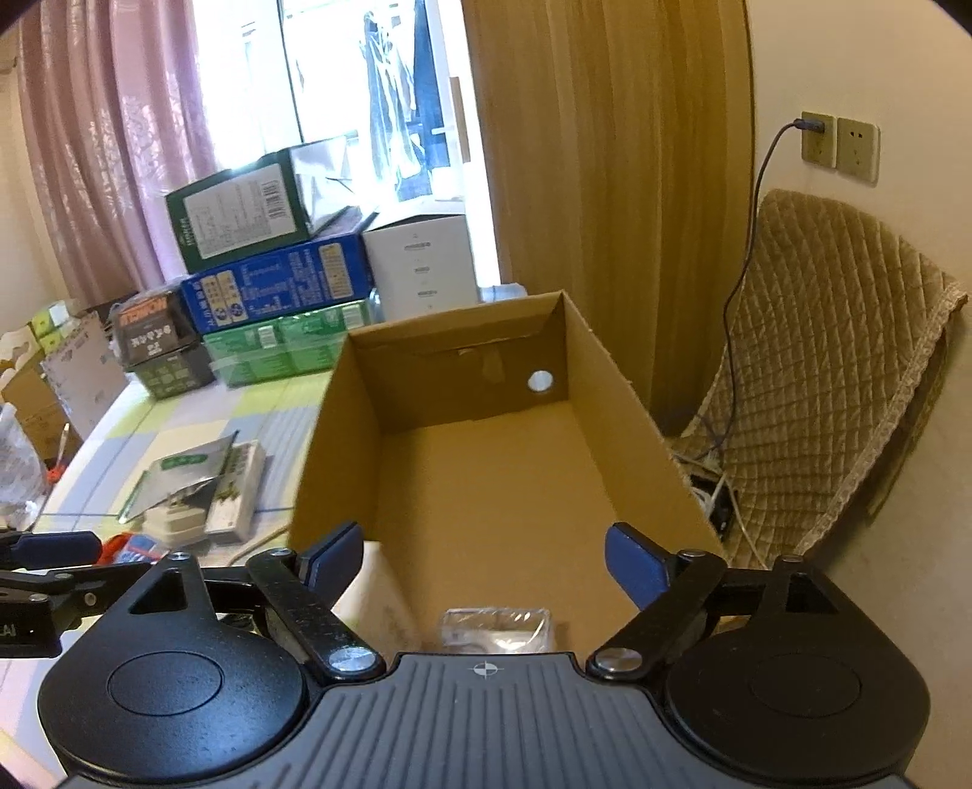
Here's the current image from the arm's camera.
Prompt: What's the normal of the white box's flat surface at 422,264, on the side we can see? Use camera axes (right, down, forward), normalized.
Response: [0.07, 0.56, -0.83]

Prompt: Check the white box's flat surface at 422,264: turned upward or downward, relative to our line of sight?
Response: down

